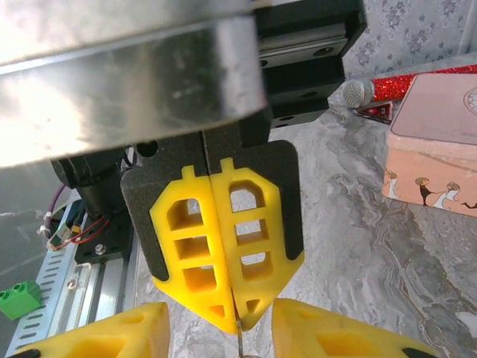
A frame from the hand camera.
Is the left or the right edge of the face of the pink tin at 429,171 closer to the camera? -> The right edge.
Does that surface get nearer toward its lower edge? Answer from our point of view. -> Nope.
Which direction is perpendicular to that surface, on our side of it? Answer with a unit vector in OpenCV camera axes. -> (-0.52, 0.60, -0.62)
